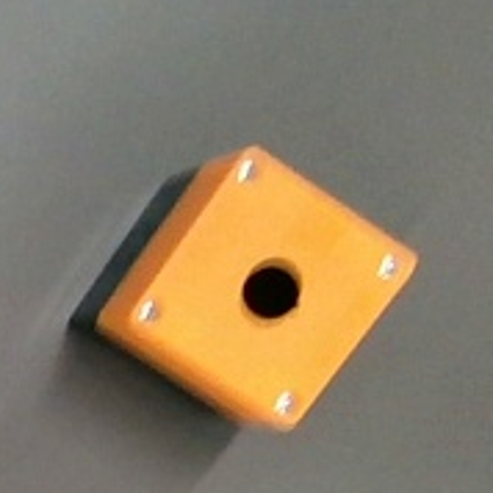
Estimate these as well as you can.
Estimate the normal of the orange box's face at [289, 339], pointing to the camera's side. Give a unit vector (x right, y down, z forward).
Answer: x=0.46, y=-0.07, z=-0.89
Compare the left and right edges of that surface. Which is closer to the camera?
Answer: the left edge
